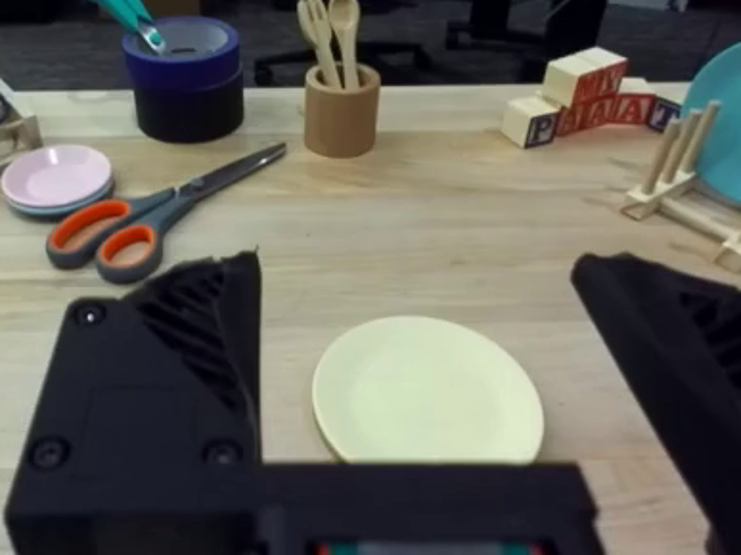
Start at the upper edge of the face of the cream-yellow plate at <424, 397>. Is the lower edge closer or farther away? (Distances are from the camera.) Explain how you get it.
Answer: Normal (right, down, forward): [0.05, -0.75, -0.66]
Result: closer
